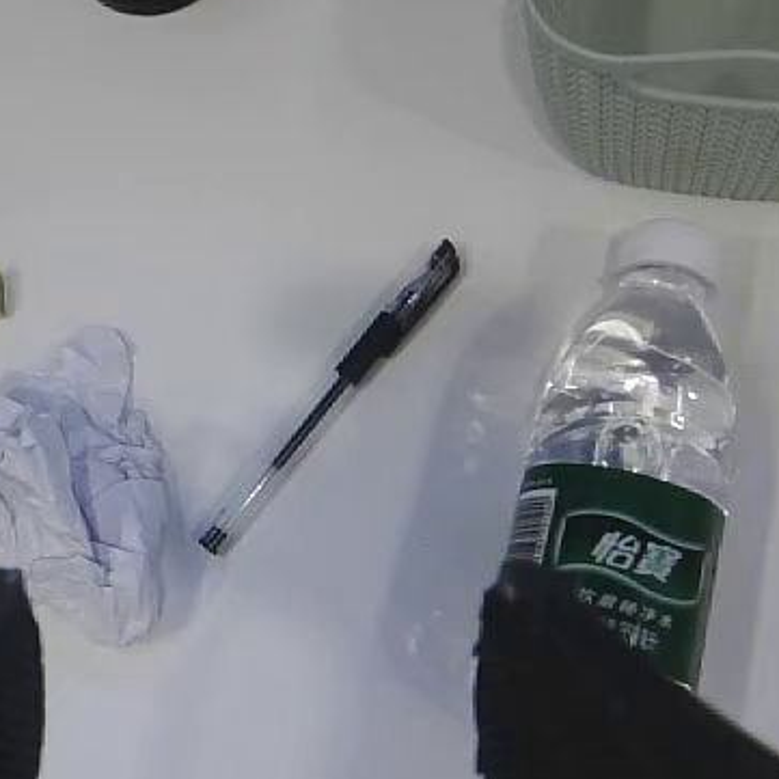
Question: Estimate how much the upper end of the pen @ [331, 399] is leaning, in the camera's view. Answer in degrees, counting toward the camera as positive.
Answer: -4

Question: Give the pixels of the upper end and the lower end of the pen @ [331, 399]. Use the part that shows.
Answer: [457, 249] and [206, 548]

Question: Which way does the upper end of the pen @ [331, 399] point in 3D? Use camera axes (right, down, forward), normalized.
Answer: (0.64, -0.76, 0.12)

